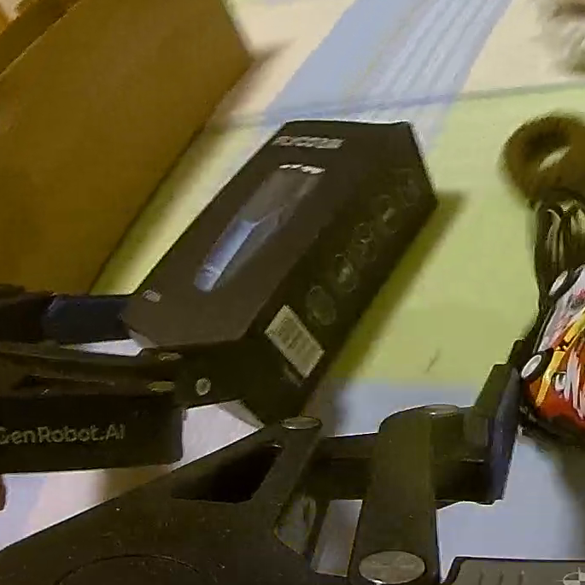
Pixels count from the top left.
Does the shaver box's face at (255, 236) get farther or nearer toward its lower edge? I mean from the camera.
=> nearer
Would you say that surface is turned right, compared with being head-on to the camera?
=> nope
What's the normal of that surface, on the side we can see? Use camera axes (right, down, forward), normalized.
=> [-0.46, -0.63, -0.62]
